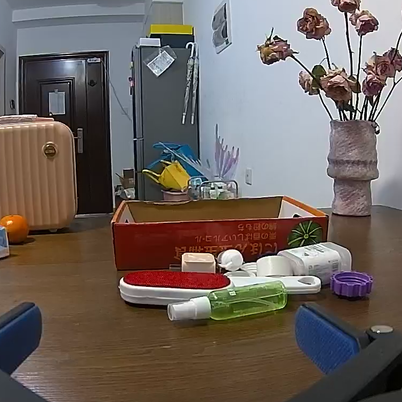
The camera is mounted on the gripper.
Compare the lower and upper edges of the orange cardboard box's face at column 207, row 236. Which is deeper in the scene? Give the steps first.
Normal (right, down, forward): x=0.15, y=0.18, z=-0.97
Result: Lower

